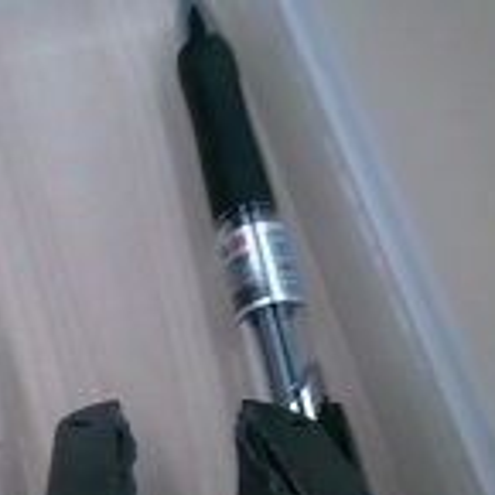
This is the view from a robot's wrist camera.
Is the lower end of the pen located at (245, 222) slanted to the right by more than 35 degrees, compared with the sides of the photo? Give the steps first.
Ends: lower (297, 419); upper (188, 5)
Result: No.
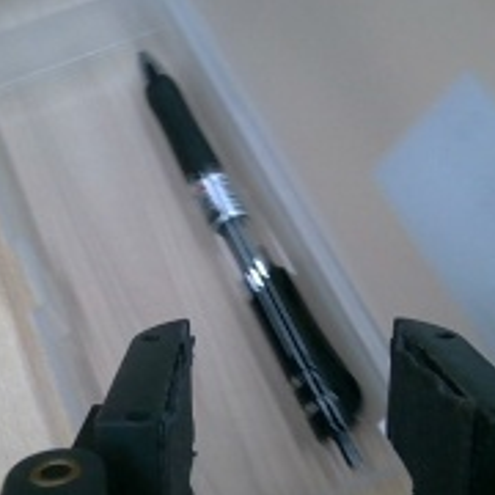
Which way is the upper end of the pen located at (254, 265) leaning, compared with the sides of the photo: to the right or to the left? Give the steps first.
Ends: upper (137, 58); lower (365, 462)
Result: Left.
